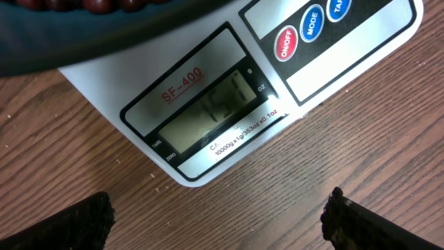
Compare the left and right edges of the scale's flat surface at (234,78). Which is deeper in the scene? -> The right edge.
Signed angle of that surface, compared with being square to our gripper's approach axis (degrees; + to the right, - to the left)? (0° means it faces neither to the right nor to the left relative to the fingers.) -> 6
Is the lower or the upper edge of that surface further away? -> The lower edge.
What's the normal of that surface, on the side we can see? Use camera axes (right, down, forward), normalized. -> (0.10, 0.39, -0.92)
